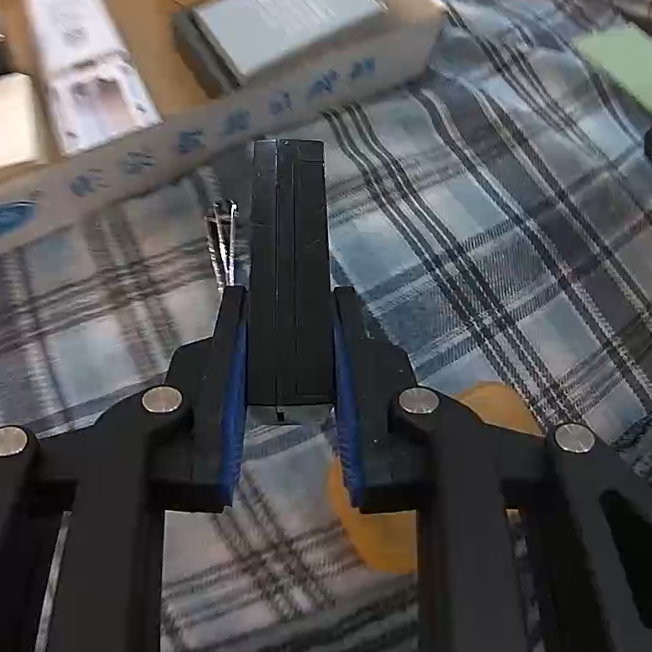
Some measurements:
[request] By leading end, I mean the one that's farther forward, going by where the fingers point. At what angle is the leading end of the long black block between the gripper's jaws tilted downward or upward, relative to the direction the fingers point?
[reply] up by 35°
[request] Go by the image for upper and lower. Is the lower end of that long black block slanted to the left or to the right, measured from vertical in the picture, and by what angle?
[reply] left by 1°
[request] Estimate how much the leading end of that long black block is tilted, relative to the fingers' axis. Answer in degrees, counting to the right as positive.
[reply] 2
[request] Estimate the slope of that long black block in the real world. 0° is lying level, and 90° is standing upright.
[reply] 3°
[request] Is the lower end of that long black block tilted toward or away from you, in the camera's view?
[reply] toward
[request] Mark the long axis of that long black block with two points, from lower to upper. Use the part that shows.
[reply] [287, 421] and [294, 139]
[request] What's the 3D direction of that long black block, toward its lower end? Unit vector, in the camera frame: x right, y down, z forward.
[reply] x=0.01, y=0.93, z=-0.38
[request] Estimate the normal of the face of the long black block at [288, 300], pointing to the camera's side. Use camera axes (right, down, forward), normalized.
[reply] x=0.04, y=-0.38, z=-0.92
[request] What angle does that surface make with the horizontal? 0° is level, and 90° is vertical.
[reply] 5°
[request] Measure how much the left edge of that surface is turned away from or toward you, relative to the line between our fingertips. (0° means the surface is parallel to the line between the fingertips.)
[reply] away by 2°
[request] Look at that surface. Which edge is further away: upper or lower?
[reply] upper
